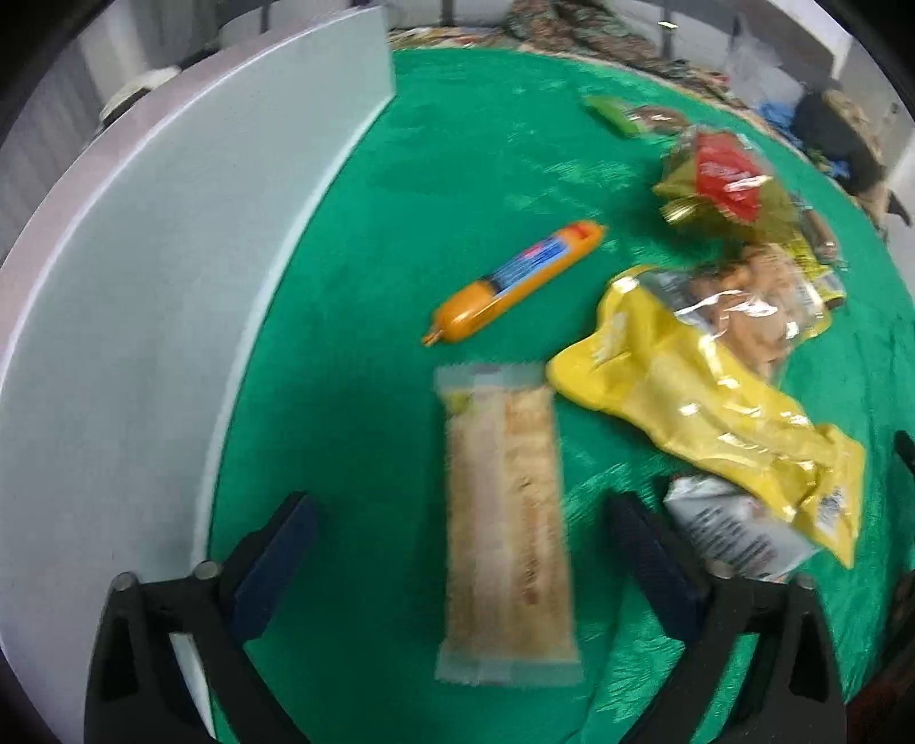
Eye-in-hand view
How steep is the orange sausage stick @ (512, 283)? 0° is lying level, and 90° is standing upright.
3°
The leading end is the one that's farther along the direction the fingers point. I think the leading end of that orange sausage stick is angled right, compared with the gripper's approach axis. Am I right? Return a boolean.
true
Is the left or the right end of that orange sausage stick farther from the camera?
the right end
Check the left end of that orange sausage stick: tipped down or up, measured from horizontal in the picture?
down
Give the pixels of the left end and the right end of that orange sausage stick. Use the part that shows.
(424, 345) and (602, 225)
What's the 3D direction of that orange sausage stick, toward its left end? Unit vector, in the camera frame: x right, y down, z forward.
(-0.78, 0.59, -0.20)
